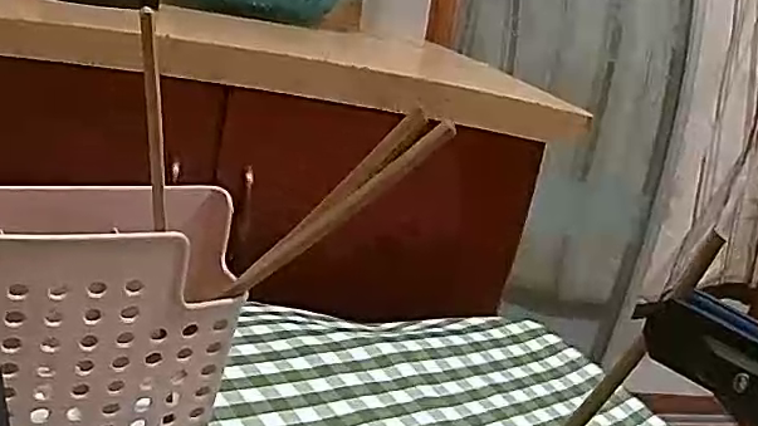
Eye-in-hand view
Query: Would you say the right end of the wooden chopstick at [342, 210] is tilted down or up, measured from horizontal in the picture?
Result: Up
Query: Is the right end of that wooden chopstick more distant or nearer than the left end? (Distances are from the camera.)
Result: Nearer
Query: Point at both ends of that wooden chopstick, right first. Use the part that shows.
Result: [454, 125] and [227, 292]
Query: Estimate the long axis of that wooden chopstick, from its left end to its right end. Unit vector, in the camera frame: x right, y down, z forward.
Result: [0.82, -0.56, -0.13]
